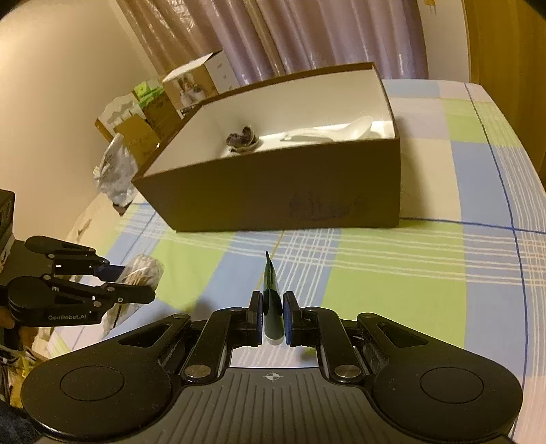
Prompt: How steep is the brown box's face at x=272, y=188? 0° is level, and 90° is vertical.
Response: 90°

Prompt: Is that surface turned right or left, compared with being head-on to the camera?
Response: Left

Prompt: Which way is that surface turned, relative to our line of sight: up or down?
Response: Down

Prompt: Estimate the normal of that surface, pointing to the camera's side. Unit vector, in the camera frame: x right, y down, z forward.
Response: x=-0.24, y=0.77, z=-0.59

